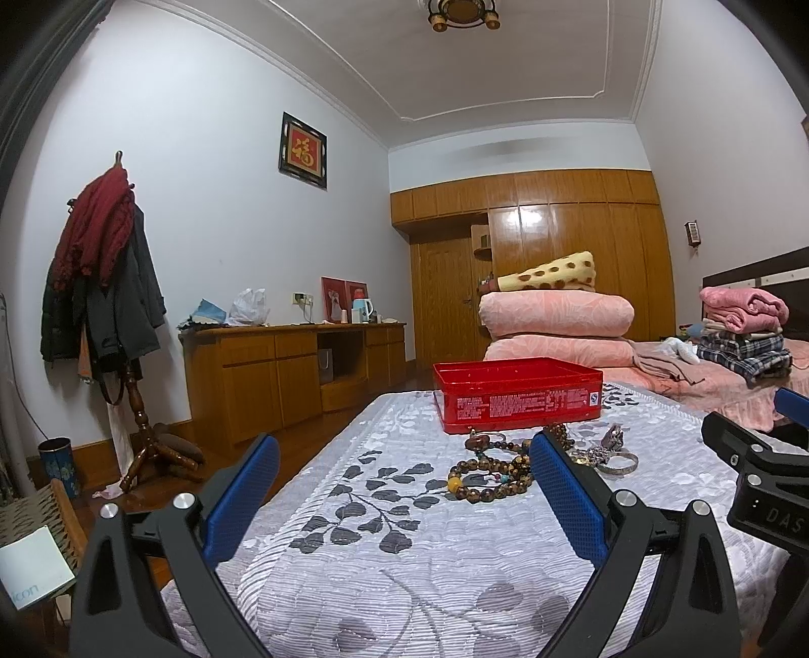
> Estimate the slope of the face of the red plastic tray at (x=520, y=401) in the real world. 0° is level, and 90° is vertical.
89°
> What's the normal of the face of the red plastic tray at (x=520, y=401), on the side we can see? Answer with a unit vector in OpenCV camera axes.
[-0.03, -0.01, -1.00]
